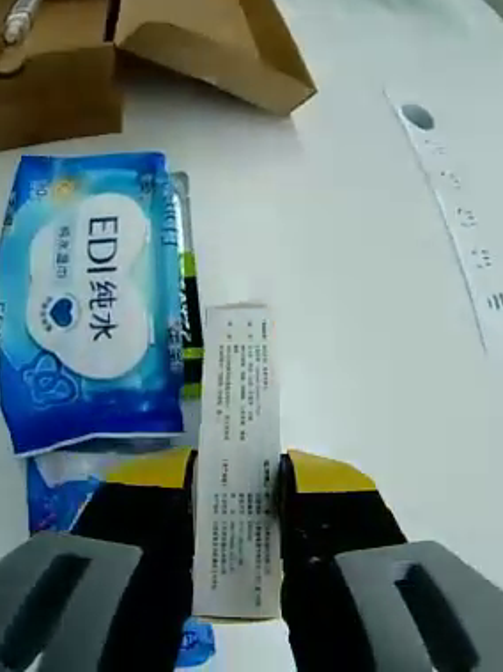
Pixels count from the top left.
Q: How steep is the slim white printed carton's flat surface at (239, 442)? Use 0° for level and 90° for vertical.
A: 19 degrees
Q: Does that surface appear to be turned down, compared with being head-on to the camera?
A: No
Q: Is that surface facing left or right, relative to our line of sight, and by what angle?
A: 2 degrees right
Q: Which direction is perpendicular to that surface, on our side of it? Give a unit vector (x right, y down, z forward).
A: [0.07, -0.50, -0.87]
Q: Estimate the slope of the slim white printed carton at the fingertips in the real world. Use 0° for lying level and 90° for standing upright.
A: 17 degrees
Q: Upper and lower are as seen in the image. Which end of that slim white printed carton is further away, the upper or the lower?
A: Upper
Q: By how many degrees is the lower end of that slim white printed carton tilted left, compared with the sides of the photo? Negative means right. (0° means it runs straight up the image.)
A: 0
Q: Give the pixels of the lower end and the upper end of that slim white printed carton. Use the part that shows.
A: (237, 620) and (238, 304)
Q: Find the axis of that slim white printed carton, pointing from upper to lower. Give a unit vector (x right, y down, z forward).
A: [0.02, 0.87, -0.49]
